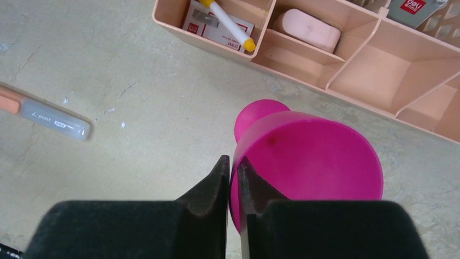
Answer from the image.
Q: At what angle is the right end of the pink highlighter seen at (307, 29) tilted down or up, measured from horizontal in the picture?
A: 24° down
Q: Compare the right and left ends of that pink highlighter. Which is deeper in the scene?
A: The right end
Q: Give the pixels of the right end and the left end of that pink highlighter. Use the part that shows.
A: (338, 42) and (277, 16)
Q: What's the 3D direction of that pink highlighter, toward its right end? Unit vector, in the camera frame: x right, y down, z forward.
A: x=0.94, y=0.25, z=0.25
